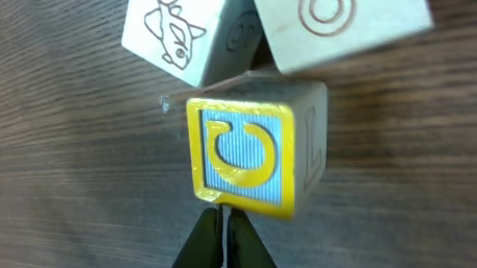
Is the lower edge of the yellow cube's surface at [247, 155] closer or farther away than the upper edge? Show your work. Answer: Normal (right, down, forward): (-0.45, 0.33, -0.83)
Result: farther away
